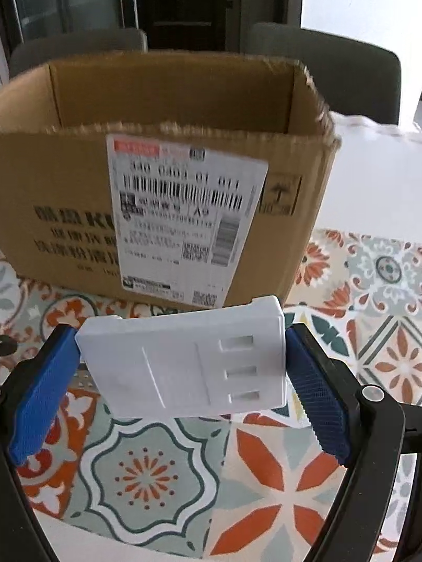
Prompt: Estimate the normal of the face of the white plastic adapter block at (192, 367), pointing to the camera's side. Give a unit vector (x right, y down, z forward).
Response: [0.00, 0.44, -0.90]

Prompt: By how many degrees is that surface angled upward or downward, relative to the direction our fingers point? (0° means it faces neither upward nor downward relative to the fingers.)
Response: 4 deg downward

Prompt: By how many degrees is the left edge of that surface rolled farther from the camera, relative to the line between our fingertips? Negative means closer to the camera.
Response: 5

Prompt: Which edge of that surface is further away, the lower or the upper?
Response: the lower edge

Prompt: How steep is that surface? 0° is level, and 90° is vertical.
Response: 61 deg

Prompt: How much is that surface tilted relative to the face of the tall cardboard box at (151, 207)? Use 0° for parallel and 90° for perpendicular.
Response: 30 deg

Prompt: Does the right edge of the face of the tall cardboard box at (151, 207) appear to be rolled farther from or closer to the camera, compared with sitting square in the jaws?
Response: closer to the camera

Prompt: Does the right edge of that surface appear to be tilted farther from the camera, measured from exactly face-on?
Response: no

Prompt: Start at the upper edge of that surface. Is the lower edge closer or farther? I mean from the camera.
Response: farther

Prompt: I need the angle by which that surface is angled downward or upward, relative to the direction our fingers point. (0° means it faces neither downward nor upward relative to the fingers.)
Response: 33 deg downward

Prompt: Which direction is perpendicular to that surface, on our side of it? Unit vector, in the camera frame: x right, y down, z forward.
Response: [-0.15, 0.80, -0.58]

